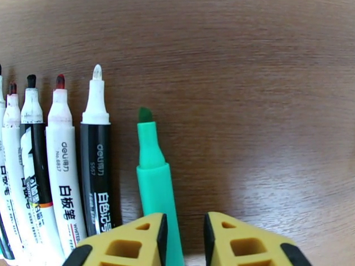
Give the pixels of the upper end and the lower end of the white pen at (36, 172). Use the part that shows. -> (32, 74) and (58, 265)
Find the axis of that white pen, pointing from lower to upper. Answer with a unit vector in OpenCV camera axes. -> [-0.06, -1.00, -0.03]
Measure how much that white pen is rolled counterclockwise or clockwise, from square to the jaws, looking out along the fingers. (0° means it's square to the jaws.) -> 4° counterclockwise.
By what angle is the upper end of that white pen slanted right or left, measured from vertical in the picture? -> 8° left.
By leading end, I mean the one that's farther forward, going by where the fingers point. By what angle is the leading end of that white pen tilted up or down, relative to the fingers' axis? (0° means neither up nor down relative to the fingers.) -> 57° up.
